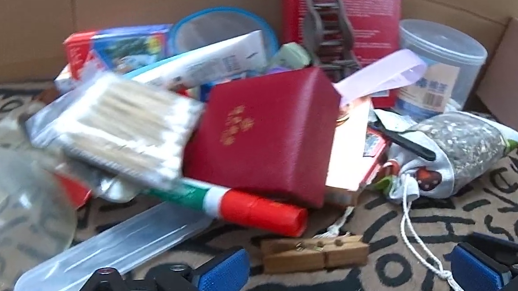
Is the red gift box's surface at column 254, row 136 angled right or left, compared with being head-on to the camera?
Left.
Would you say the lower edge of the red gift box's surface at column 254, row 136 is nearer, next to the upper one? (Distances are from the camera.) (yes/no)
Yes.
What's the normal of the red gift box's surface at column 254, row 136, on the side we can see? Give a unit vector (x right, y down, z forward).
[-0.58, -0.40, -0.71]
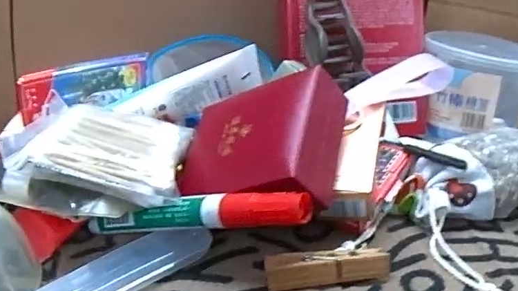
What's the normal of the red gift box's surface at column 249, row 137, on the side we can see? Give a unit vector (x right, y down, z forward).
[-0.61, -0.54, -0.59]
